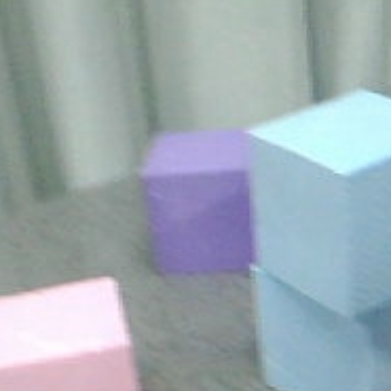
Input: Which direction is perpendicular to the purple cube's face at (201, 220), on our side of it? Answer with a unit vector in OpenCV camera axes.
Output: [-0.16, 0.42, -0.89]
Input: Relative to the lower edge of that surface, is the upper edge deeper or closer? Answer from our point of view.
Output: closer
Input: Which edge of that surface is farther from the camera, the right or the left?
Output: the left edge
